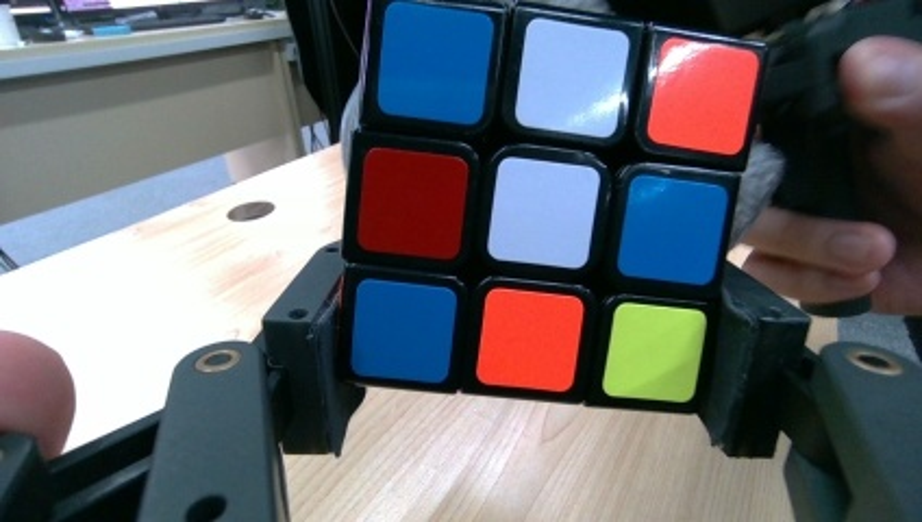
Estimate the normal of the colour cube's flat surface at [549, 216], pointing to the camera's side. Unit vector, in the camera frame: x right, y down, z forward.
(0.01, 0.18, -0.98)
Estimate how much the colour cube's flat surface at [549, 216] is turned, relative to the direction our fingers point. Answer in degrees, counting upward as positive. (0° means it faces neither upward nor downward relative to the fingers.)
7
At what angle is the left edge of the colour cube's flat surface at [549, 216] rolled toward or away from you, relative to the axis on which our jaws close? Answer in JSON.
{"direction": "toward", "degrees": 1}
